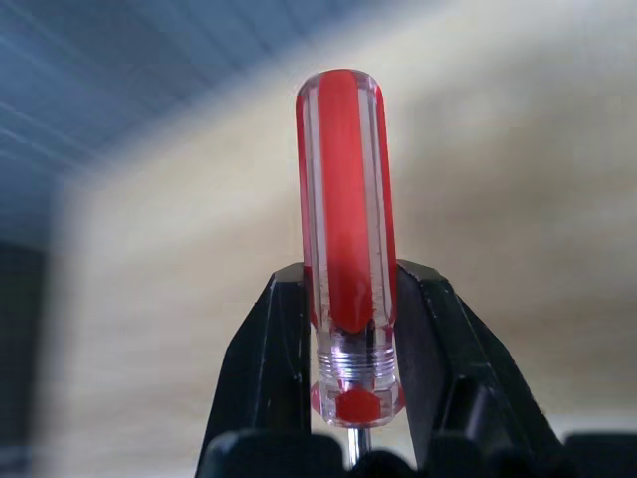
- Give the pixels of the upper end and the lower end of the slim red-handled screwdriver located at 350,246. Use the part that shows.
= 338,69 and 362,427
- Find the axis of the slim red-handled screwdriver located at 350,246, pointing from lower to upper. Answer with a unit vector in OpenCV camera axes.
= [-0.07, -1.00, 0.01]
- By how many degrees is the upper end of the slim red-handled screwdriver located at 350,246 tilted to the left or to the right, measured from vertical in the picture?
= left by 4 deg
